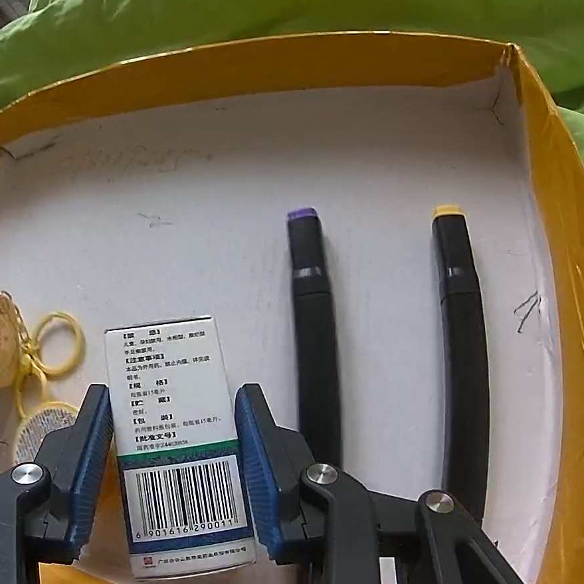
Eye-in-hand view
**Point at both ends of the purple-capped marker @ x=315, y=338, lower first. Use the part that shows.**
x=318, y=469 and x=301, y=207

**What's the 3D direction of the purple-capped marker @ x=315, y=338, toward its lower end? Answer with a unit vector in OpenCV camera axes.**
x=0.07, y=0.93, z=-0.37

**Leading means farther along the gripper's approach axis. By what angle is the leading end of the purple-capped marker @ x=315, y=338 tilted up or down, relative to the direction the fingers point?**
Up by 54 degrees.

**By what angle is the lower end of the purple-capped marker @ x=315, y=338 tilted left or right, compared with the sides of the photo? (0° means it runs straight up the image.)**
Right by 4 degrees.

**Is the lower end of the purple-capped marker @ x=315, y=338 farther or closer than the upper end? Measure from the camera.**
Closer.

